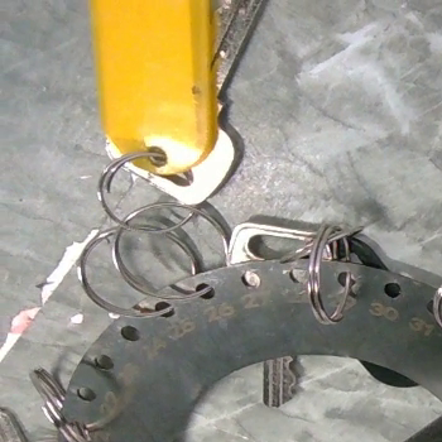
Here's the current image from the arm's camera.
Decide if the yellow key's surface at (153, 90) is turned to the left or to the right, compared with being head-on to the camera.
left

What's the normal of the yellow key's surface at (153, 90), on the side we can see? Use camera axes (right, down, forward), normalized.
x=-0.37, y=0.28, z=-0.88

